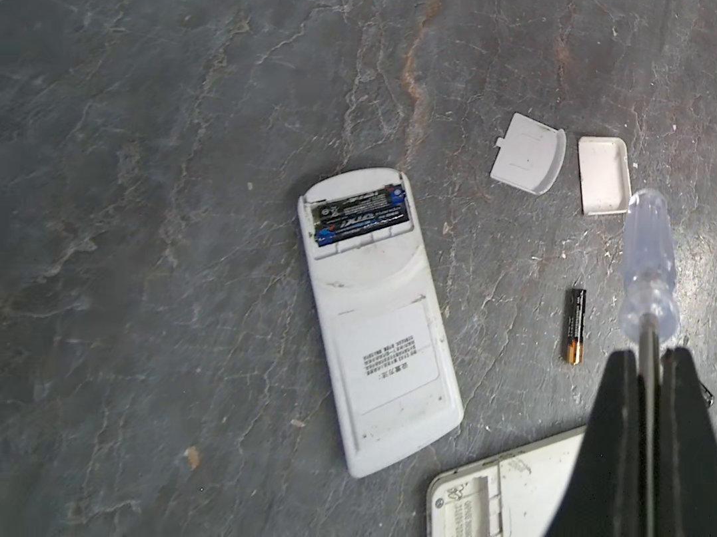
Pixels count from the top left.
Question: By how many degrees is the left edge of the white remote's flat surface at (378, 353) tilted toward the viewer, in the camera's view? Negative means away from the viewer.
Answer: -2

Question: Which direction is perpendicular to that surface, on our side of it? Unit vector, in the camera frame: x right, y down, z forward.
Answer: [-0.07, -0.11, -0.99]

